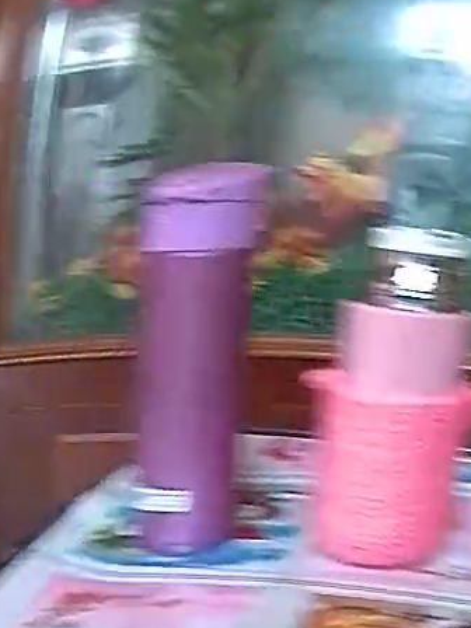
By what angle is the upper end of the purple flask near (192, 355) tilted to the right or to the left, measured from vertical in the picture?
right by 4 deg

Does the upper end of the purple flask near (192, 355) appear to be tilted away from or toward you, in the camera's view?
toward

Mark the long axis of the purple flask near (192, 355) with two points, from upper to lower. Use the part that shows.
(212, 163) and (185, 551)

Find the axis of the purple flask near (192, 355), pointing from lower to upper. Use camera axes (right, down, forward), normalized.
[0.04, -0.99, -0.10]

